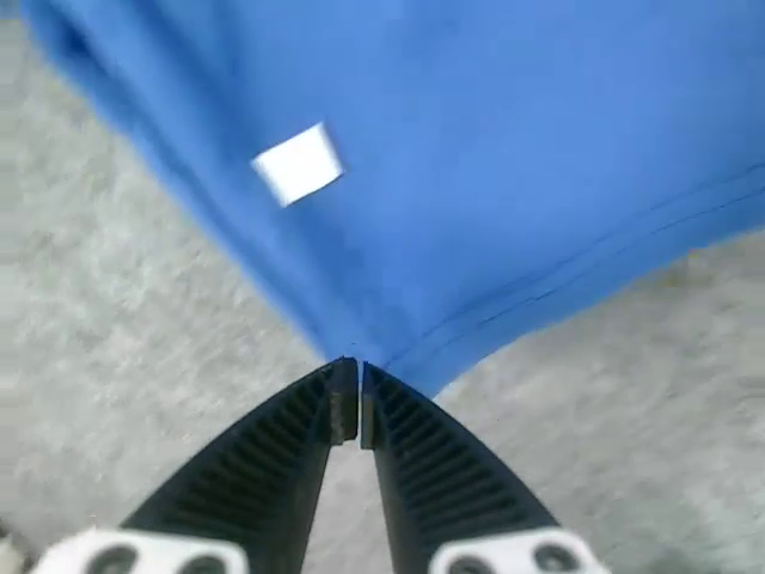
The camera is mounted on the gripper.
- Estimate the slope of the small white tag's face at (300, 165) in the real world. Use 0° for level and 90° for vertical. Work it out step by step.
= Normal (right, down, forward): x=-0.01, y=0.41, z=-0.91
Up: x=-0.02, y=0.41, z=-0.91
Result: 1°
